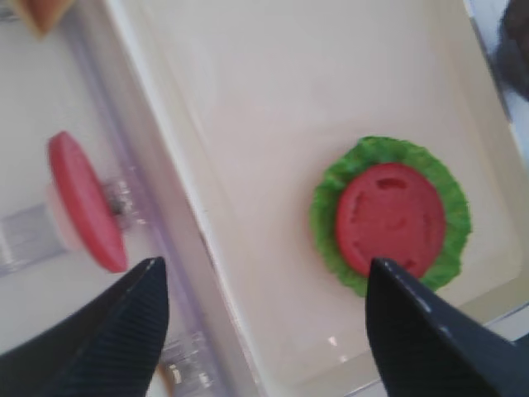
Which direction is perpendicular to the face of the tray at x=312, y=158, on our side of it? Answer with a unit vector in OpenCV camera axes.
x=0.22, y=0.00, z=-0.98
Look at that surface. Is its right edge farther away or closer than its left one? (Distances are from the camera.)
farther away
